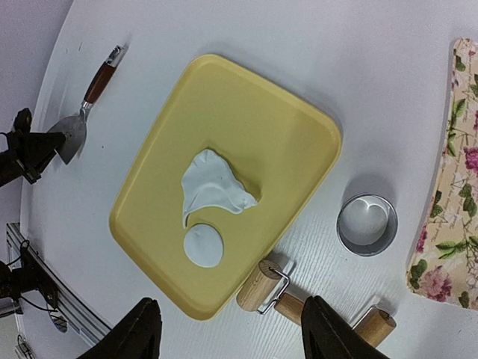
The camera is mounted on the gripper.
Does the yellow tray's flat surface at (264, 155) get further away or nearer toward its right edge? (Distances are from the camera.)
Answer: Nearer.
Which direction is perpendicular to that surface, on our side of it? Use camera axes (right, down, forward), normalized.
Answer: x=-0.36, y=0.00, z=-0.93
